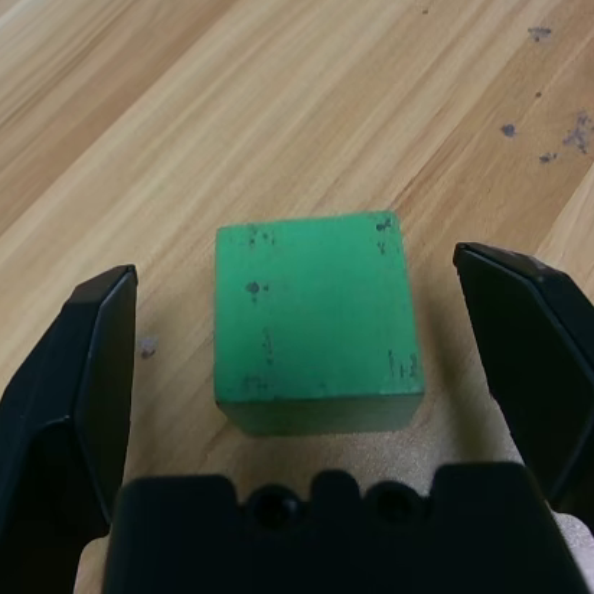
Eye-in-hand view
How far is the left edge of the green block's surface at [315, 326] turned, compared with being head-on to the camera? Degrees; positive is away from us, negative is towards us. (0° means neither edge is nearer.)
2
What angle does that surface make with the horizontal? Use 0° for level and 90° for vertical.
1°
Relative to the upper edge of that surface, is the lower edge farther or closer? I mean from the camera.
closer
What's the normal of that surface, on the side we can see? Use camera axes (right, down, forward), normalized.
[-0.06, -0.37, -0.93]
